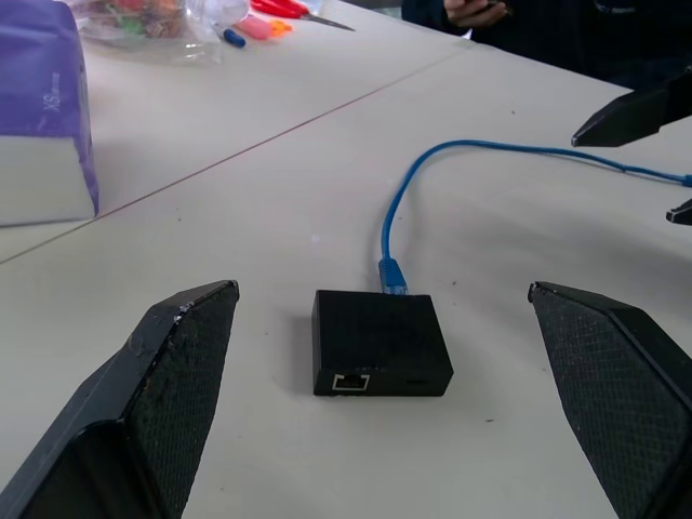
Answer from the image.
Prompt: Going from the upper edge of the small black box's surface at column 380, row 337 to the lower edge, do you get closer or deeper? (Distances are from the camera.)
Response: Closer.

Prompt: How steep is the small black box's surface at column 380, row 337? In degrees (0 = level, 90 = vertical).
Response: 2°.

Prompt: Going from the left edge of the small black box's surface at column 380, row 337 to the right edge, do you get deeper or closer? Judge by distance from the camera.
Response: Deeper.

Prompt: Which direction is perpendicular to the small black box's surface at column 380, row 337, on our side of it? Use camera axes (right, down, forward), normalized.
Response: x=0.17, y=-0.71, z=-0.68

